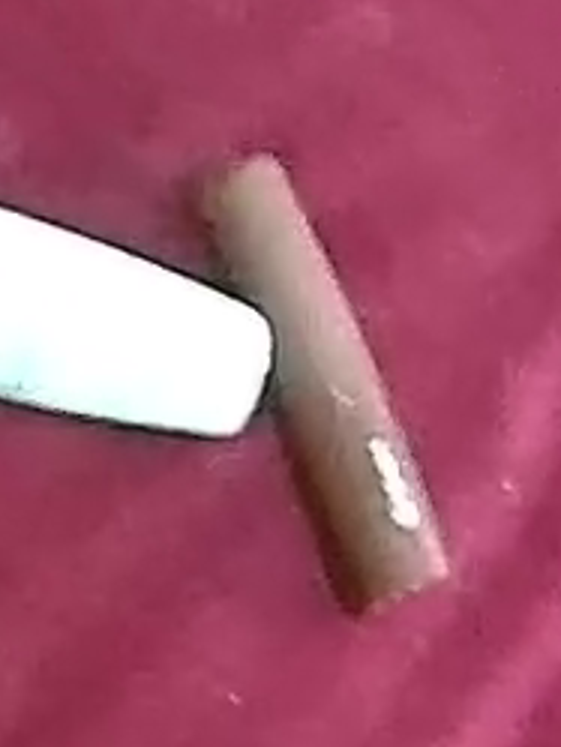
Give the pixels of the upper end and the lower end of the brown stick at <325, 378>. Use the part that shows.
<239, 161> and <401, 599>
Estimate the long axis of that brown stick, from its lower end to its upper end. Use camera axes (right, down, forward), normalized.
x=-0.39, y=-0.91, z=0.13
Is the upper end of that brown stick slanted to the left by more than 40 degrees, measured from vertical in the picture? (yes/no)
no
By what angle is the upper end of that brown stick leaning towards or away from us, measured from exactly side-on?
7 degrees away from us
